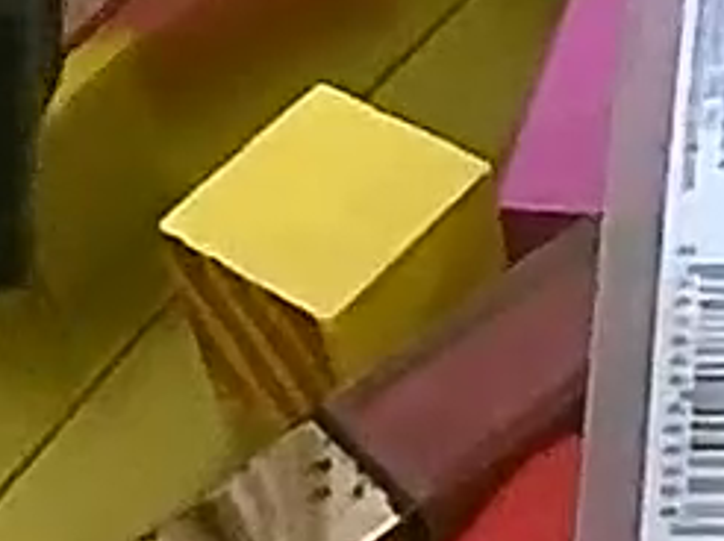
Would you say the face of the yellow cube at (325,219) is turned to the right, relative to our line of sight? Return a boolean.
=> false
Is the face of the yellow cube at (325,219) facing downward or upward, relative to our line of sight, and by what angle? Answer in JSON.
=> {"direction": "up", "degrees": 43}
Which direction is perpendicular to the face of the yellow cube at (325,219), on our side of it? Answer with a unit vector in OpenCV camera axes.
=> x=-0.23, y=-0.64, z=-0.73
